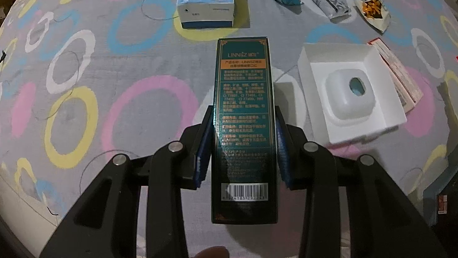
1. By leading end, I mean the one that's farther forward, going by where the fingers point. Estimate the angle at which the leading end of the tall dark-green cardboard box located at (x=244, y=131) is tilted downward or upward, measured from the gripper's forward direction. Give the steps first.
Ends: upper (x=243, y=36); lower (x=244, y=225)
Axis, lower to upper (right, down, forward): [0.02, -0.98, 0.18]
Fingers: [0.06, -0.58, 0.82]
Result: 44 degrees upward
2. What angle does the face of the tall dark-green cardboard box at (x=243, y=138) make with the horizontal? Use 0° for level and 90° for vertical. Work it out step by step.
Normal (right, down, forward): [-0.13, -0.18, -0.98]
Up: [-0.04, -0.21, -0.98]
Result: 5 degrees
